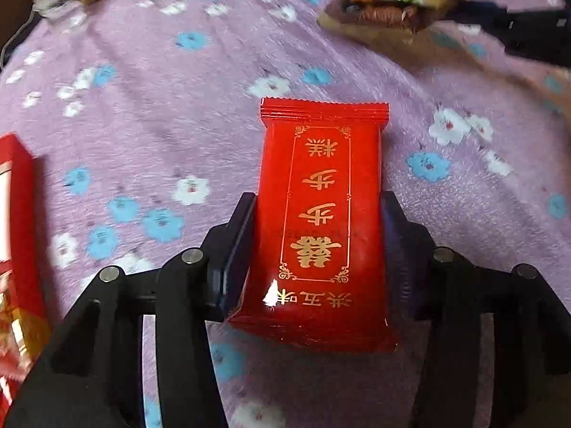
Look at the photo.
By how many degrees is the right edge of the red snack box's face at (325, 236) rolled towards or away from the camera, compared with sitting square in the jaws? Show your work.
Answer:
Normal (right, down, forward): [-0.10, -0.36, -0.93]
Line between the fingertips: [1.00, 0.02, -0.09]
Result: 1° towards
